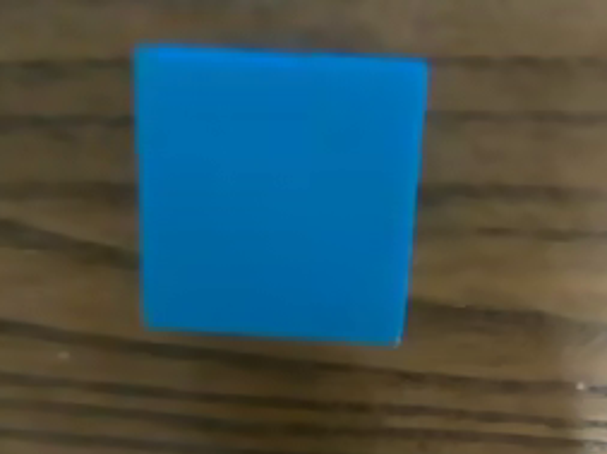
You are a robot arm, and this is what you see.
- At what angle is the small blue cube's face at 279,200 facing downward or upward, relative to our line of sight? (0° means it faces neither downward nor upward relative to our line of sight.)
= down by 6°
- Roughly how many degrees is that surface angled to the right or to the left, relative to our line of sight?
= left by 5°
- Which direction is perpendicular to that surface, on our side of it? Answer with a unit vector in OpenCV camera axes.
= (-0.06, 0.14, -0.99)
